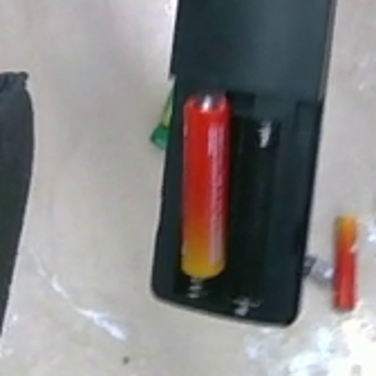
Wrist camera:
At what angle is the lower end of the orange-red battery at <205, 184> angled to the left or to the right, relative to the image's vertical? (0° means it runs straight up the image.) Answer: left by 2 degrees
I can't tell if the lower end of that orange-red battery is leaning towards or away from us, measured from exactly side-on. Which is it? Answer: away
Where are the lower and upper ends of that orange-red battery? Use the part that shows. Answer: <202, 278> and <208, 94>
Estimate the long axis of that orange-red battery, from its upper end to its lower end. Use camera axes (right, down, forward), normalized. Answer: [-0.03, 0.98, 0.20]
